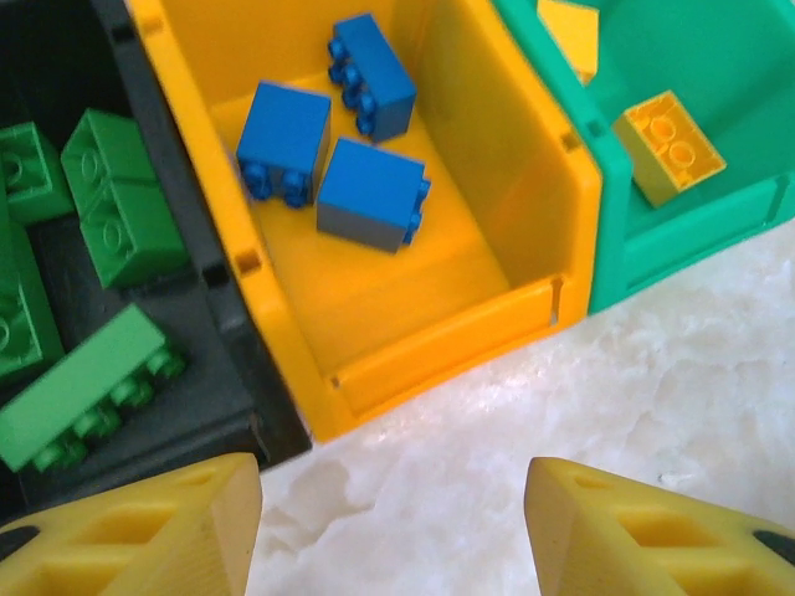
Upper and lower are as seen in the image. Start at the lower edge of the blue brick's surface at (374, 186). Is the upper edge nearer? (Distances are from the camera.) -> no
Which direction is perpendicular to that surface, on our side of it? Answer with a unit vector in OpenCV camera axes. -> [0.13, -0.24, -0.96]
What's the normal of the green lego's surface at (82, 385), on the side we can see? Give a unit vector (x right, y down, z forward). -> [0.16, -0.23, -0.96]
